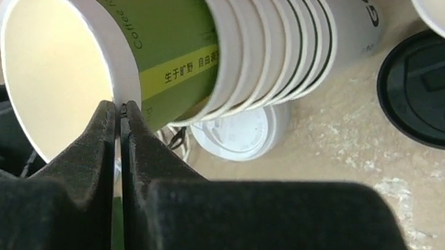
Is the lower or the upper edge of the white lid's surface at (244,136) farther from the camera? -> The lower edge
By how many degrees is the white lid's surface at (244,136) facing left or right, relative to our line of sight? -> Left by 23 degrees
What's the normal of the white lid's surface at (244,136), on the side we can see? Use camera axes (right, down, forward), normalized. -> (-0.41, 0.30, -0.86)
